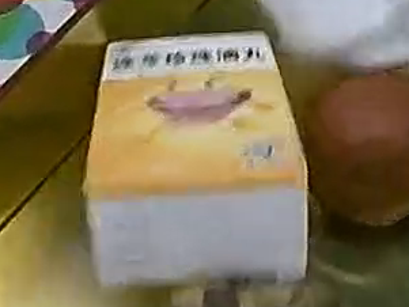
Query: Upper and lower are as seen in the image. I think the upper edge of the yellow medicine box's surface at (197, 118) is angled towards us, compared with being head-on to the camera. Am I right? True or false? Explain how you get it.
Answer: Normal (right, down, forward): [-0.04, -0.83, -0.55]
Result: False
